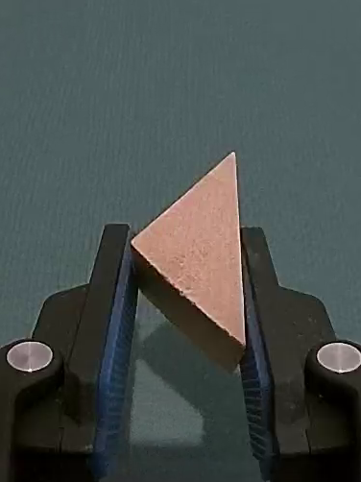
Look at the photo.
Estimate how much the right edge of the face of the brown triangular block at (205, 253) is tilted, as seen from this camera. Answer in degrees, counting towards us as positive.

1

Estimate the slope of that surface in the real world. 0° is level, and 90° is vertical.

7°

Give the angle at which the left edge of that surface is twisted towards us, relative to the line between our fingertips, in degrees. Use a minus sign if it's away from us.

-4

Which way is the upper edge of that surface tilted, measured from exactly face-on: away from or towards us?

away from us

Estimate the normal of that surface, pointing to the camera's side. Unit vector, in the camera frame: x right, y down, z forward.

(-0.05, -0.46, -0.89)

